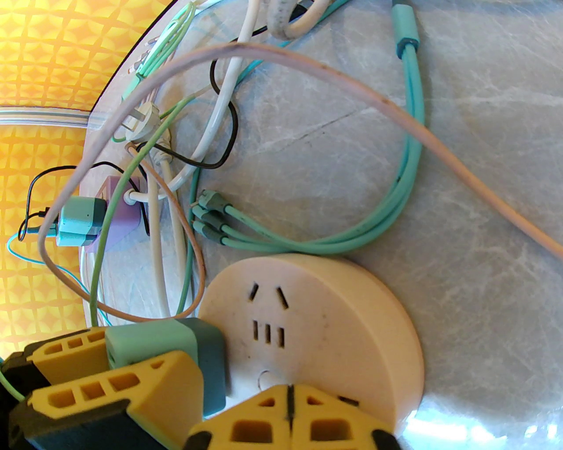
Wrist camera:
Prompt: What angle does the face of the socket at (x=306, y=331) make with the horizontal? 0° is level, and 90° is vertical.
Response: 1°

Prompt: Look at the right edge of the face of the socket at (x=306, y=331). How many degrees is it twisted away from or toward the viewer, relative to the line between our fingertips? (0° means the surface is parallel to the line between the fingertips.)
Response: 40° toward the viewer

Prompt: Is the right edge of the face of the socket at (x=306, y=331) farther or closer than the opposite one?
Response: closer

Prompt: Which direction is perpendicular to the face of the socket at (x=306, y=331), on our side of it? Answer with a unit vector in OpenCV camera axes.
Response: x=-0.65, y=-0.02, z=-0.76

